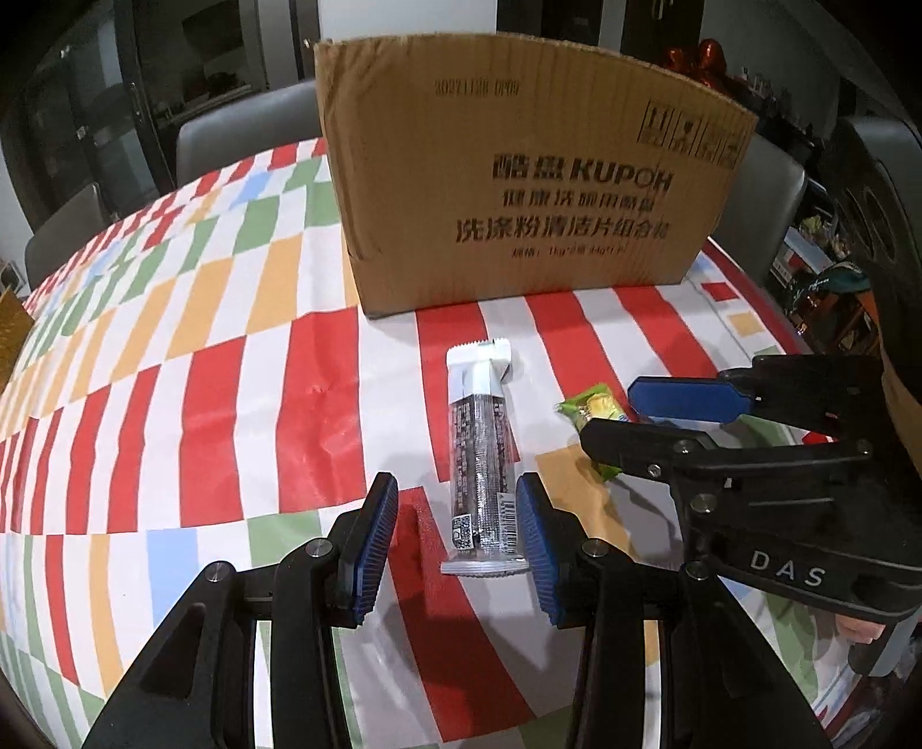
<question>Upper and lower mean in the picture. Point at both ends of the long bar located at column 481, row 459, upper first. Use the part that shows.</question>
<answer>column 472, row 340 and column 489, row 577</answer>
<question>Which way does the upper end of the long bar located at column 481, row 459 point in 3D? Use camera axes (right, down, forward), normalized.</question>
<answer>x=-0.04, y=-0.81, z=0.58</answer>
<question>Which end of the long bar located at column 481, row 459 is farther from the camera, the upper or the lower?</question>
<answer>the upper end</answer>
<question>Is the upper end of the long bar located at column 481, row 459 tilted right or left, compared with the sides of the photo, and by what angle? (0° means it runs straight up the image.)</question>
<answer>left by 4 deg</answer>
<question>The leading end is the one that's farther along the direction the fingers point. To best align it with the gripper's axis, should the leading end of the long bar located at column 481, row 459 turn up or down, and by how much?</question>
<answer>turn it down by 42 deg</answer>
